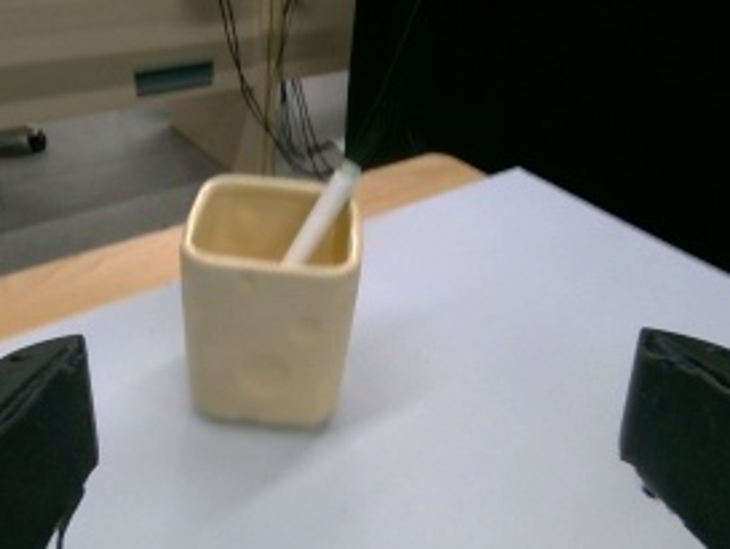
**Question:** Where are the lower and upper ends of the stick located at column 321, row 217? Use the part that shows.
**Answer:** column 289, row 269 and column 355, row 164

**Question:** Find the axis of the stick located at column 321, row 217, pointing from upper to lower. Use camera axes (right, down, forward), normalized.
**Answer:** x=-0.55, y=0.83, z=0.08

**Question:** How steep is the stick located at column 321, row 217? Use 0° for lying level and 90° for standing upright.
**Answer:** 53 deg

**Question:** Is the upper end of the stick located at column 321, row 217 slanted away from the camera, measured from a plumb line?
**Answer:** yep

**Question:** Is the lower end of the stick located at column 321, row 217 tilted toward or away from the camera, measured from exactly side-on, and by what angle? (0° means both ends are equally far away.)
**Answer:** 2 deg away

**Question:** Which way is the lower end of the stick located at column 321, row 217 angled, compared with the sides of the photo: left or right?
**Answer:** left

